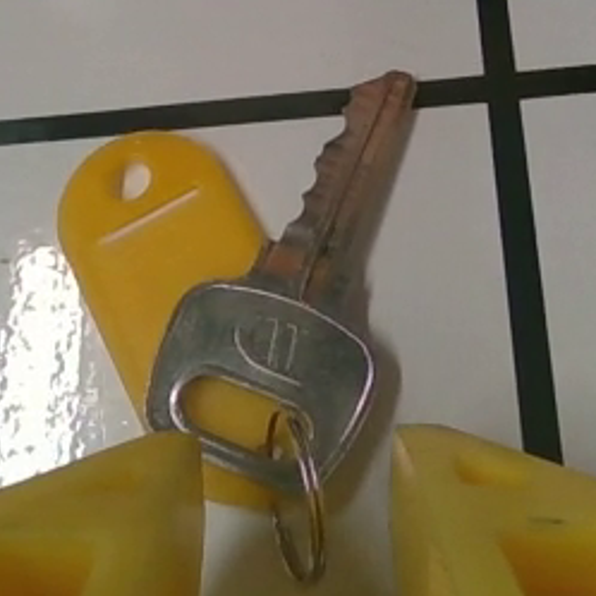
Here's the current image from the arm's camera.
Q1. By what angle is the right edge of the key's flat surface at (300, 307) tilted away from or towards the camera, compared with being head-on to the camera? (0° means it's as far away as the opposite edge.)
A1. 7° towards

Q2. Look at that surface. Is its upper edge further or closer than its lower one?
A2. further

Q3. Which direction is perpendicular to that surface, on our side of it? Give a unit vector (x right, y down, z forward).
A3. (-0.11, -0.31, -0.94)

